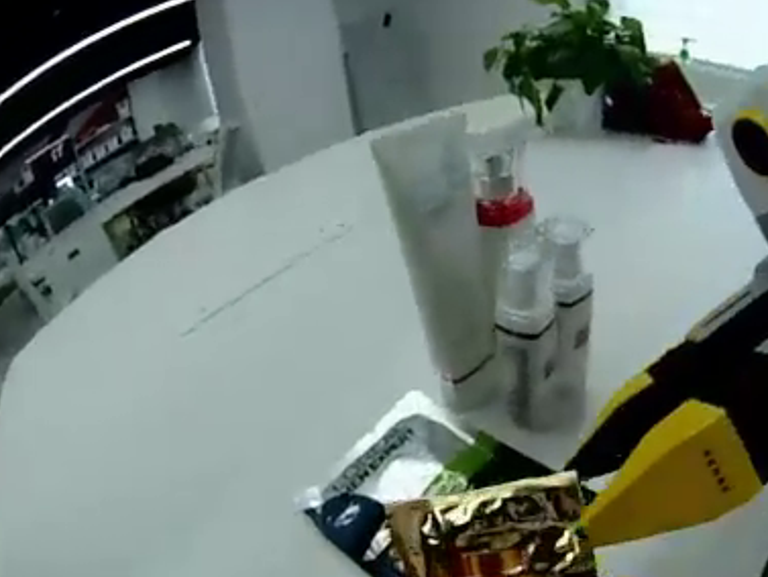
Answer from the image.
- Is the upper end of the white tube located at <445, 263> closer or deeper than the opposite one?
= Closer
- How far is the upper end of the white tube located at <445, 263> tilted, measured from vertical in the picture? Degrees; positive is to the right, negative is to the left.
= -13
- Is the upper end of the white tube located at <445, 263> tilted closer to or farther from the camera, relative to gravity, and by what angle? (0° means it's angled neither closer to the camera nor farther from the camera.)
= 2 deg farther from the camera
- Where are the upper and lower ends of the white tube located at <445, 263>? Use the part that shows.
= <415, 121> and <478, 406>
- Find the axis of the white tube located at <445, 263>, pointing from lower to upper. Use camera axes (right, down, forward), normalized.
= (-0.28, -0.84, -0.46)
